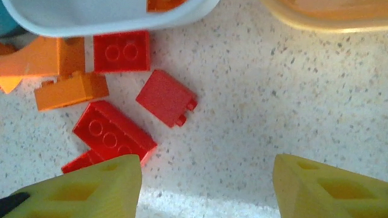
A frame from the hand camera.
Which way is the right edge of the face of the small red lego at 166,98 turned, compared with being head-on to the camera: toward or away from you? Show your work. Normal (right, down, forward): x=-0.24, y=0.14, z=-0.96
Result: Toward
